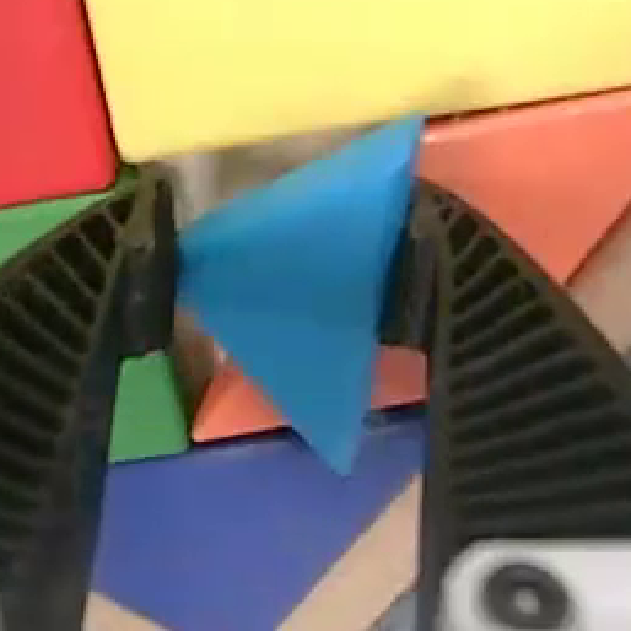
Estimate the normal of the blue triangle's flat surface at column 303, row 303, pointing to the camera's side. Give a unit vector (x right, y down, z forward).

x=-0.18, y=0.53, z=-0.83

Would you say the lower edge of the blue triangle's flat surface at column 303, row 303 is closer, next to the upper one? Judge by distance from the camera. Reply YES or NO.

NO

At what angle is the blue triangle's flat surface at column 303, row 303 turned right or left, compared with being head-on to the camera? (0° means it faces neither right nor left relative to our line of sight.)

Left by 13°.

